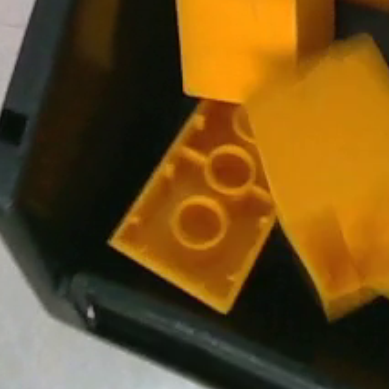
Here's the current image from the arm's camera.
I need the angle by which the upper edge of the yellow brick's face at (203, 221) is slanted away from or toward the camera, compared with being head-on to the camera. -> away by 4 deg
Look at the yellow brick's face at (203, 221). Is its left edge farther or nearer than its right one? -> farther
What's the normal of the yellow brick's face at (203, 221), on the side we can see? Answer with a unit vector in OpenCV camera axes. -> [-0.16, -0.10, -0.98]
